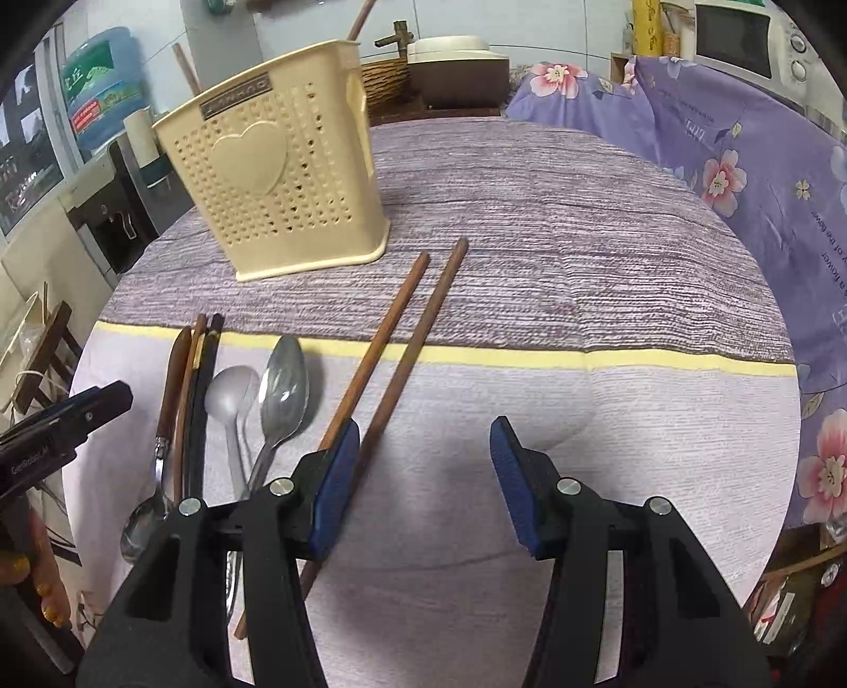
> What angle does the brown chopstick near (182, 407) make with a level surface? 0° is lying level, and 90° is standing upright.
1 degree
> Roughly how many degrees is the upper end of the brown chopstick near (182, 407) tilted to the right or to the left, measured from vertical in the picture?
8 degrees to the right
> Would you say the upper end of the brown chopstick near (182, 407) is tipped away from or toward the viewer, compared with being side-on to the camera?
Away from the viewer
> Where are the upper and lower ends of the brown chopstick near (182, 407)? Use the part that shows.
(202, 313) and (176, 503)
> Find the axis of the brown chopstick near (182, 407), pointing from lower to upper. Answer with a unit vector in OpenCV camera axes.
[-0.28, -0.74, 0.62]
